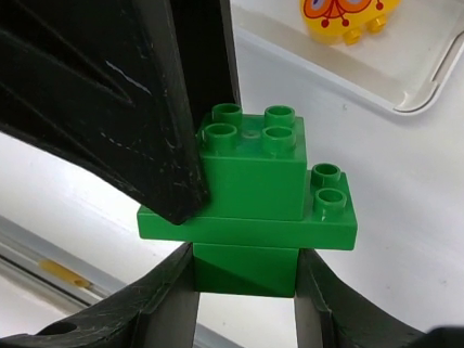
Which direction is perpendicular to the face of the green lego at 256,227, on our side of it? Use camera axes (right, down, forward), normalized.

[-0.12, 0.42, -0.90]

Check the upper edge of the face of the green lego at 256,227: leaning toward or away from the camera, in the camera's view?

toward

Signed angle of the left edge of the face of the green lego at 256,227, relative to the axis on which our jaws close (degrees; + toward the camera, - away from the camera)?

-3

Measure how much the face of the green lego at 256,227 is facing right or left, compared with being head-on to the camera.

5° left

